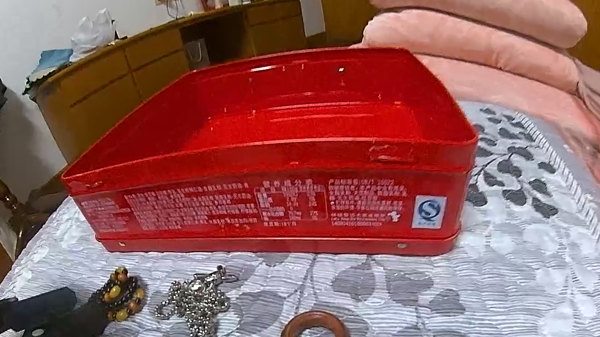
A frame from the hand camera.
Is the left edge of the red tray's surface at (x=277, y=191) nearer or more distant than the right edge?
More distant.
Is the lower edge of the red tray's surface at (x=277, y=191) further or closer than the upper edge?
Further.
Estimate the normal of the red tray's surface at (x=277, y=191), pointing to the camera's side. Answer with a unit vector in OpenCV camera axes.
(-0.15, 0.53, -0.84)
